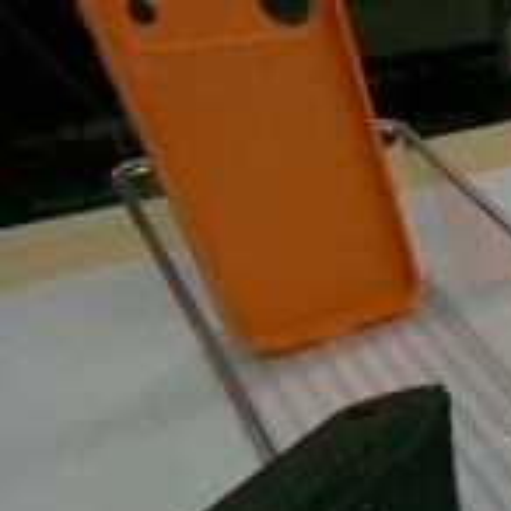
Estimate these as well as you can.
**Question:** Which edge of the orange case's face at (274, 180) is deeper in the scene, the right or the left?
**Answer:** Right

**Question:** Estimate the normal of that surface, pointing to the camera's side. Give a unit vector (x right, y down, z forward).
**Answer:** (0.15, 0.17, -0.97)

